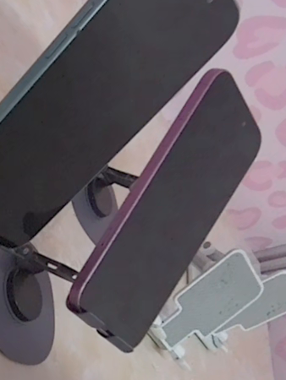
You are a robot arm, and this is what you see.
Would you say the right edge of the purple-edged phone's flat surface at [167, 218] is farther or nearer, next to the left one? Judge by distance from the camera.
Farther.
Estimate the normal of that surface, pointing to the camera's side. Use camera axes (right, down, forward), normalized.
(0.74, 0.26, -0.63)
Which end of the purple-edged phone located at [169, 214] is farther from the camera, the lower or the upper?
Upper.
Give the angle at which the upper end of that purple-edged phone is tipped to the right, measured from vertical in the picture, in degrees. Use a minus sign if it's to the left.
33
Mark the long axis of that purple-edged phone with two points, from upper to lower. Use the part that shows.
[252, 84] and [94, 331]
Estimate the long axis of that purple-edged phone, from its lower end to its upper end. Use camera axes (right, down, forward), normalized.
(0.53, -0.80, 0.28)
